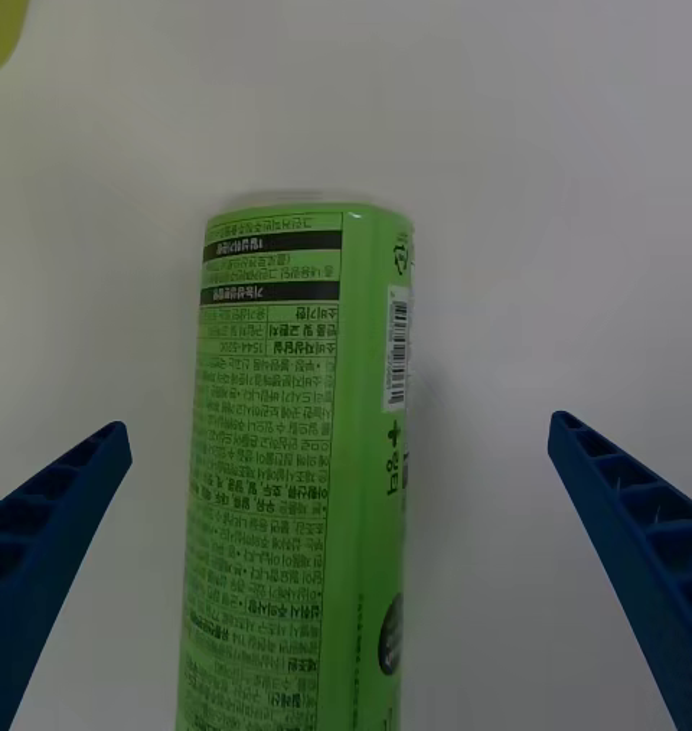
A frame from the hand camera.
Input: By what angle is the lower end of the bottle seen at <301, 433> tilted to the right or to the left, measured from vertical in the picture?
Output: 3° left
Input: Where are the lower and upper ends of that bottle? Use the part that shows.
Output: <284, 730> and <315, 198>
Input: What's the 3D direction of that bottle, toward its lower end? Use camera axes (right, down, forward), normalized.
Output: (-0.05, 1.00, 0.05)
